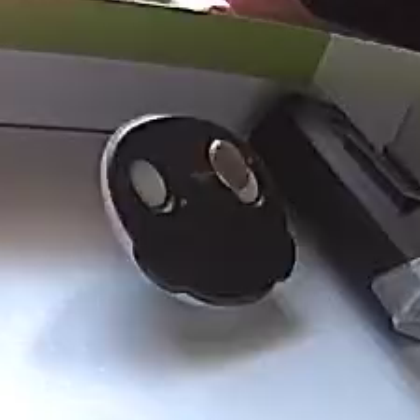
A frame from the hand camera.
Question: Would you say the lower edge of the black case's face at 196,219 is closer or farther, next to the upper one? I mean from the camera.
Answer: Closer.

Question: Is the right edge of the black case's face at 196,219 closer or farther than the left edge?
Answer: Farther.

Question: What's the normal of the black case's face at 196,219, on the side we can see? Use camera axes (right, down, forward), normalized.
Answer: x=0.62, y=-0.41, z=-0.67

